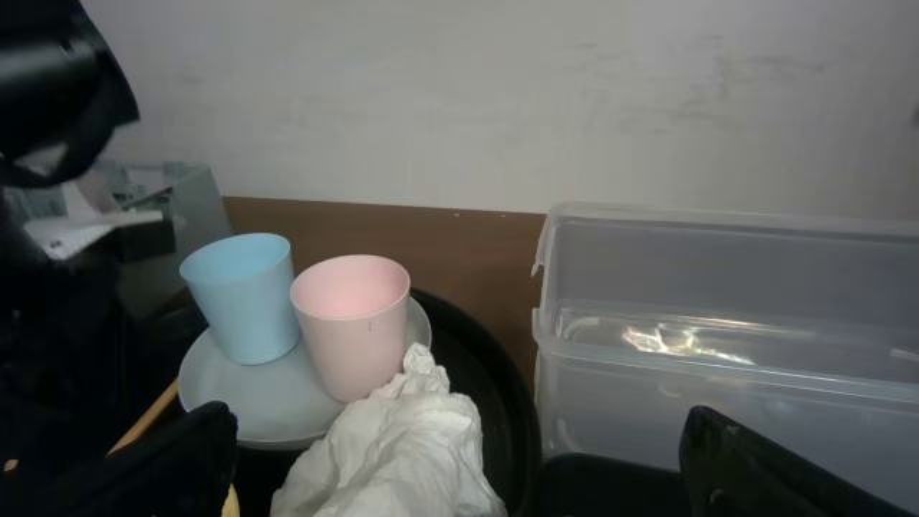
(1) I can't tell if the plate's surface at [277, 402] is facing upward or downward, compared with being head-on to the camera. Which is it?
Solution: up
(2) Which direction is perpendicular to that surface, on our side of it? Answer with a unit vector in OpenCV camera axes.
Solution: (-0.02, -0.88, -0.48)
